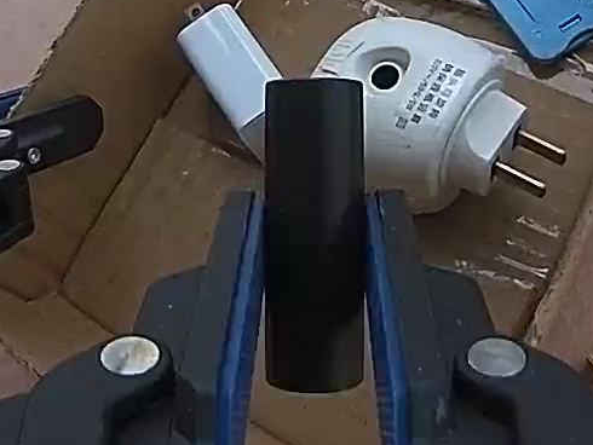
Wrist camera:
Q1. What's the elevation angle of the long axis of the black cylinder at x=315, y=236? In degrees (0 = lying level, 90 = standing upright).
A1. 25 degrees.

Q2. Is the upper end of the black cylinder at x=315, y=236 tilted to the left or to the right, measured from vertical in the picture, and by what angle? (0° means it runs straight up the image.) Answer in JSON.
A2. {"direction": "left", "degrees": 2}

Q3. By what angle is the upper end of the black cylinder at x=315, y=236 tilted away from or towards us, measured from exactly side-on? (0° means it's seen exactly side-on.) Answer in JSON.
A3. {"direction": "towards", "degrees": 9}

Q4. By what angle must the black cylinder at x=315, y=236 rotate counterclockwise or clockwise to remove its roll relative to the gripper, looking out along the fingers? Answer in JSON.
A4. {"turn": "CW", "degrees": 2}

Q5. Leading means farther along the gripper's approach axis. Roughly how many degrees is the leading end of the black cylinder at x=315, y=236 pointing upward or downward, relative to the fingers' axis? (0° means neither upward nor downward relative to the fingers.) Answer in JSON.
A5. {"direction": "up", "degrees": 68}

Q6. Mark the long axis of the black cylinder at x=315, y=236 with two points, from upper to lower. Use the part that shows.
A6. x=310, y=79 and x=320, y=392

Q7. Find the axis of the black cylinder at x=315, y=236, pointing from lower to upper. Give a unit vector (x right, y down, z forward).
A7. [-0.03, -0.99, -0.14]

